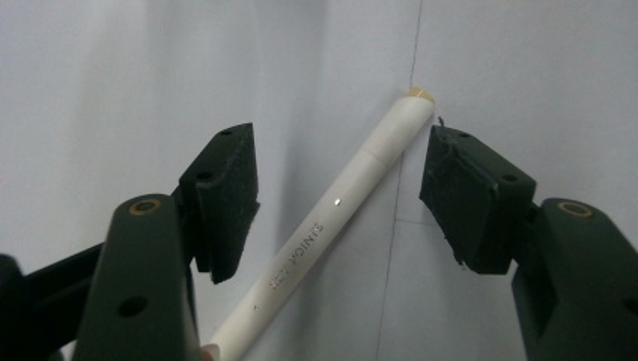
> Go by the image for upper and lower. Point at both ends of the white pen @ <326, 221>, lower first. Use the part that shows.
<217, 360> and <425, 92>
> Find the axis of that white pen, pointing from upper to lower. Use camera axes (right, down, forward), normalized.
(-0.61, 0.79, 0.06)
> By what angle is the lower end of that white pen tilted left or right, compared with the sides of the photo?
Left by 38 degrees.
